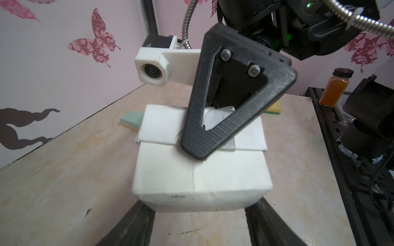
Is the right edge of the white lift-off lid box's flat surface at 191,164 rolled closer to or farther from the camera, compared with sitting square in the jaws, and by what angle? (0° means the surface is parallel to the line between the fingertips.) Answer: 3° farther
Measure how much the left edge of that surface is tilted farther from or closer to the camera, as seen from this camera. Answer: 0°
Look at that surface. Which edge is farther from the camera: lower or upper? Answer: Upper
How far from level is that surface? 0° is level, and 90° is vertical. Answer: 24°
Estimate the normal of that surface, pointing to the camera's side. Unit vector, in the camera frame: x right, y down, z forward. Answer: [0.03, -0.48, -0.88]
